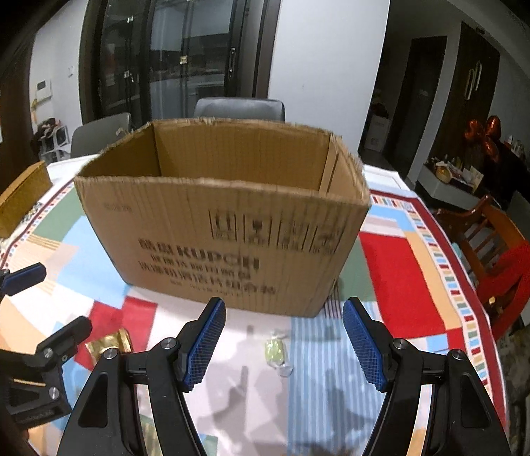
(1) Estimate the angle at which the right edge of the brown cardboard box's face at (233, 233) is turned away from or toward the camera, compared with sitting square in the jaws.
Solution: Toward by 4 degrees.
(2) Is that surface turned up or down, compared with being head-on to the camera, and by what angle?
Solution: Down by 45 degrees.
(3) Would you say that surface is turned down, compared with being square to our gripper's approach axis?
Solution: Yes.
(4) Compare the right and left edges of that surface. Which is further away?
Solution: Left.
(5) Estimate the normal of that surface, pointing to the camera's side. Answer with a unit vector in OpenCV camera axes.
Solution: (-0.14, 0.67, -0.73)
